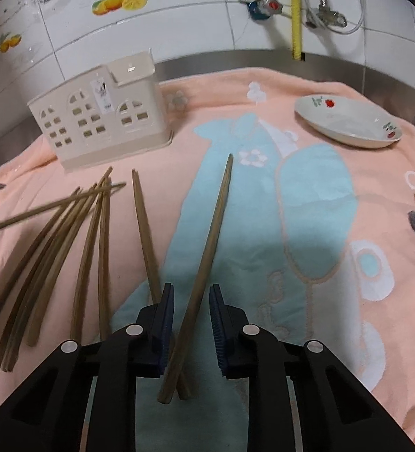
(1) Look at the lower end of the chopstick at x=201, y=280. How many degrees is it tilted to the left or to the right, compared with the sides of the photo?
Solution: 16° left
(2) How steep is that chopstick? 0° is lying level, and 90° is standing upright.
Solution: 1°
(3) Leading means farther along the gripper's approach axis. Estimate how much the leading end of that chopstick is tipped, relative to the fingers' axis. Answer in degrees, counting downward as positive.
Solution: -39
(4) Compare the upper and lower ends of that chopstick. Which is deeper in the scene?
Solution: upper
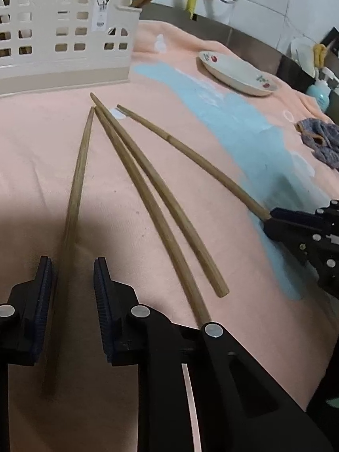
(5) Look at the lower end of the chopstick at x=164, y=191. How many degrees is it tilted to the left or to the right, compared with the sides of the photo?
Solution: 34° right
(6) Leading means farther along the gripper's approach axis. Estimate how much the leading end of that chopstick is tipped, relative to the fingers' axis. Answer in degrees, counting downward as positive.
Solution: -36
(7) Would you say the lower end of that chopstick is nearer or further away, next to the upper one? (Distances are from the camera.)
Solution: nearer
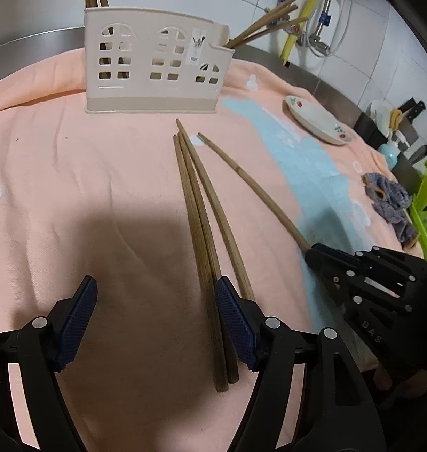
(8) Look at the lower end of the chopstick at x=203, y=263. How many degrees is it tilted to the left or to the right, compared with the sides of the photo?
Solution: 11° right
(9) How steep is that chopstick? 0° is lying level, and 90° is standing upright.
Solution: 1°
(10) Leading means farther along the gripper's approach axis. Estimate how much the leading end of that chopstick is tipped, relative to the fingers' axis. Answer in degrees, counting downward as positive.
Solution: -42
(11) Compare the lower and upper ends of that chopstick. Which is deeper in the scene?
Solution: upper
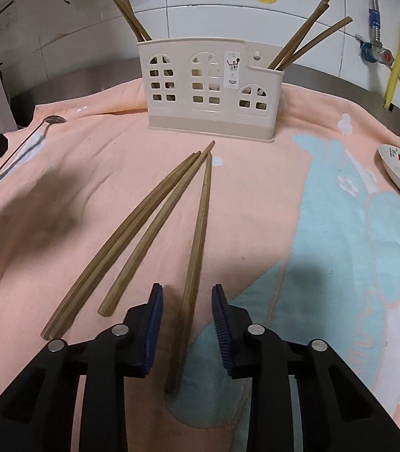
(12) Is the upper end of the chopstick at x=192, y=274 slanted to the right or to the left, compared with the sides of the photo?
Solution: right
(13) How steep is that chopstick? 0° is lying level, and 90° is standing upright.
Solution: 0°
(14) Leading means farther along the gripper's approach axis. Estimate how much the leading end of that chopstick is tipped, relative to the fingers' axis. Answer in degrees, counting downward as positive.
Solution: -37
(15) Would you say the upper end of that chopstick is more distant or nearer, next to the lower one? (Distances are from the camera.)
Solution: more distant
